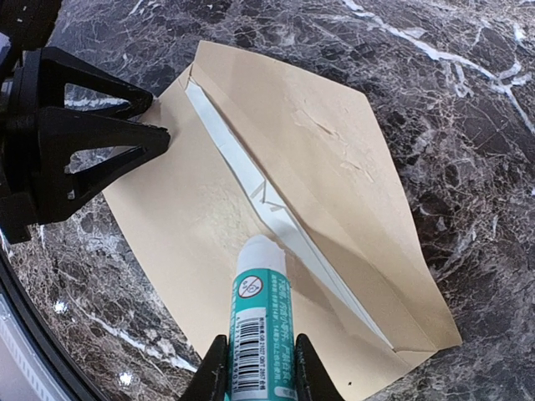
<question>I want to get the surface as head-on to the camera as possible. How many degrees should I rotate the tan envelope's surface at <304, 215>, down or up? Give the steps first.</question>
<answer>Normal (right, down, forward): (-0.31, -0.08, -0.95)
Result: Turn it 2° down.</answer>
